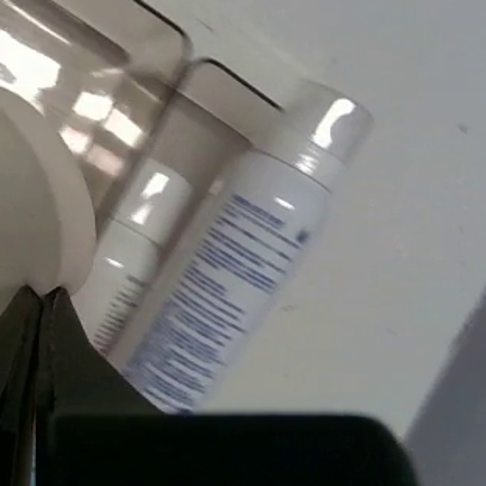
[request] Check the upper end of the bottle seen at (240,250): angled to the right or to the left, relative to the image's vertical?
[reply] to the right
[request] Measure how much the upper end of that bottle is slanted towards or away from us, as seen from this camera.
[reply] away from us by 3°
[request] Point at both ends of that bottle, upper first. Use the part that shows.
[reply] (341,94) and (144,397)
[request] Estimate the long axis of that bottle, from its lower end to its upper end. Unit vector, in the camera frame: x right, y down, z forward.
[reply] (0.53, -0.85, 0.06)
